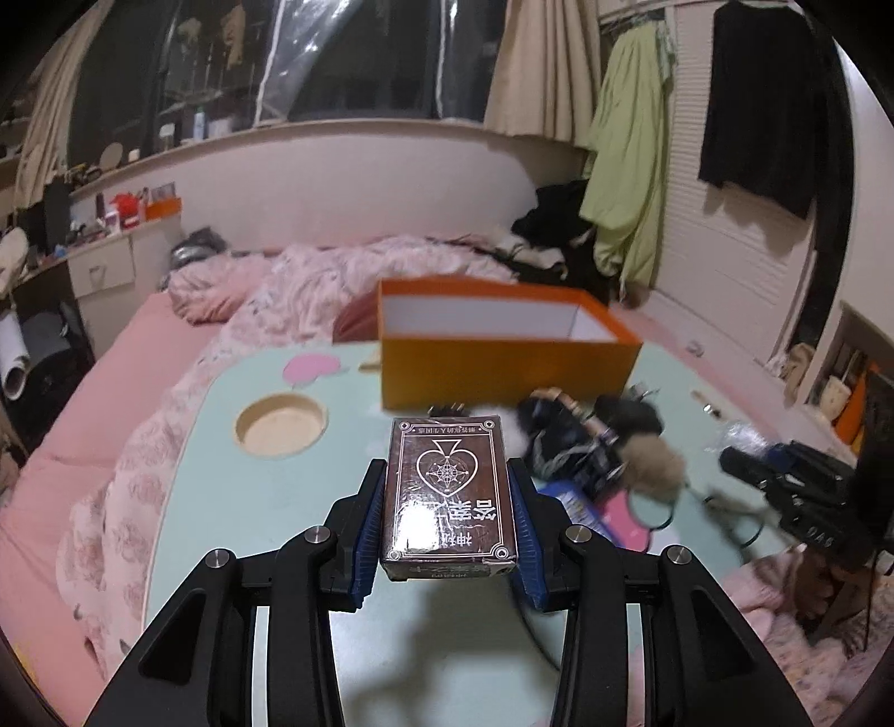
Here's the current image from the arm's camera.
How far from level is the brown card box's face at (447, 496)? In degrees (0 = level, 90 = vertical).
12 degrees

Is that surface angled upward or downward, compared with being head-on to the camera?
upward

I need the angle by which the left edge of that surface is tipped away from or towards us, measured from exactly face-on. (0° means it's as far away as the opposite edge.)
away from us by 1 degree

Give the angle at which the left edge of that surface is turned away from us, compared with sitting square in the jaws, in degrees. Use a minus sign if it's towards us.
2

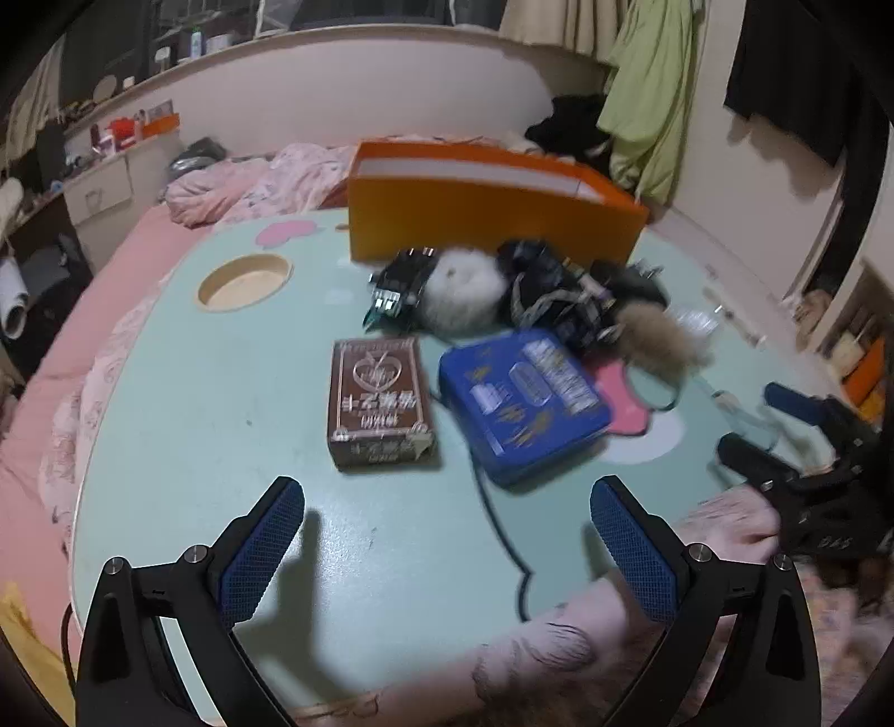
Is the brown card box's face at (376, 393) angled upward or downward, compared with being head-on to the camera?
upward

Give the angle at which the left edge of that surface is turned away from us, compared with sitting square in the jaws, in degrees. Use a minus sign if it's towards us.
-4

